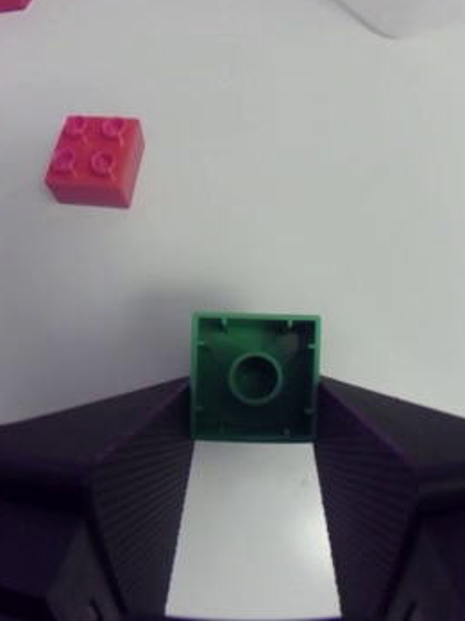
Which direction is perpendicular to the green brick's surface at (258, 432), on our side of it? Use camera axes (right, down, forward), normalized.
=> x=-0.04, y=-0.20, z=-0.98
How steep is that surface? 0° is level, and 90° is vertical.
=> 6 deg
